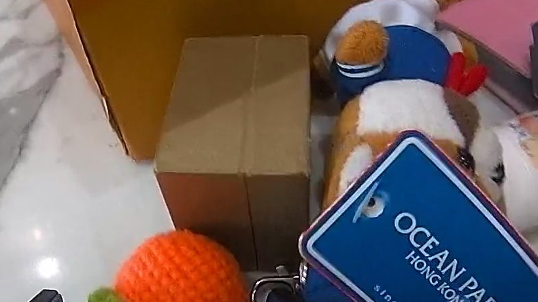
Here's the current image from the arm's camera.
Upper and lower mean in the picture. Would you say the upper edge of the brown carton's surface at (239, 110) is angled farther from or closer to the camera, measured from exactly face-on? farther from the camera
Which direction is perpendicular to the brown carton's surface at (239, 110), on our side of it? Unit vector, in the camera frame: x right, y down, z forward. [-0.07, -0.60, -0.80]
